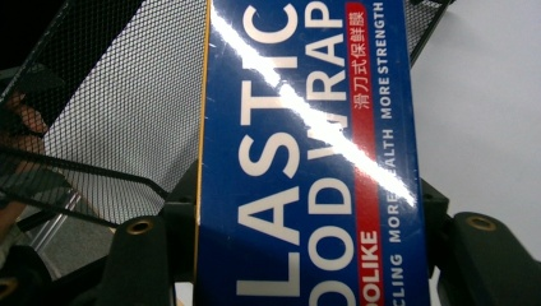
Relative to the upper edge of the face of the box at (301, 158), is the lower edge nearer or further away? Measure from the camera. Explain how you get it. Normal (right, down, forward): (-0.07, -0.17, -0.98)
Result: nearer
